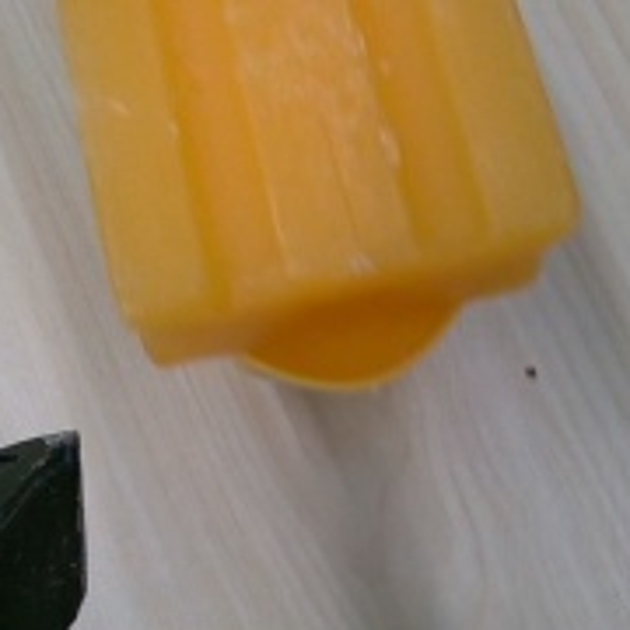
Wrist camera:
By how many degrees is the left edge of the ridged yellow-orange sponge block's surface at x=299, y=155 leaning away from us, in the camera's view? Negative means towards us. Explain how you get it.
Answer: Normal (right, down, forward): [0.00, -0.29, -0.96]
Result: 2
